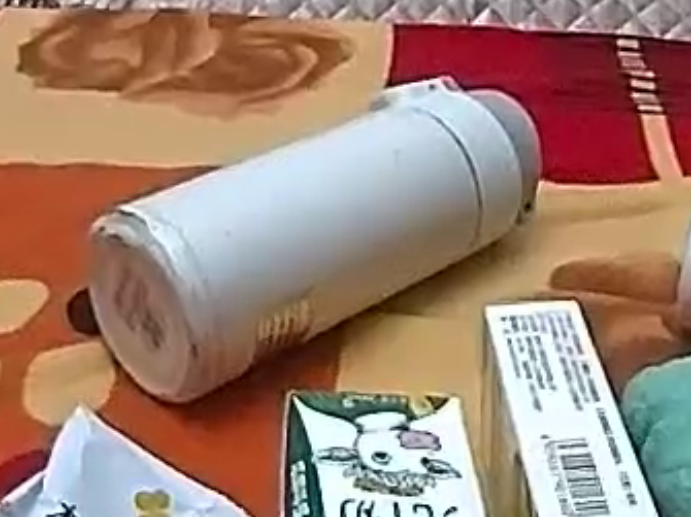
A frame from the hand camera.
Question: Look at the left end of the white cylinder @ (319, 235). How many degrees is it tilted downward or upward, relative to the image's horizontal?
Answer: down by 25 degrees

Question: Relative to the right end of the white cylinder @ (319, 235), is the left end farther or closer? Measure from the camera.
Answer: closer

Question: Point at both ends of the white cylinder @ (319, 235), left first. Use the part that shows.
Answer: (103, 339) and (538, 134)

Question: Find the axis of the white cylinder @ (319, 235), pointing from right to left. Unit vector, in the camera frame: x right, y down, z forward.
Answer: (-0.72, 0.35, -0.60)

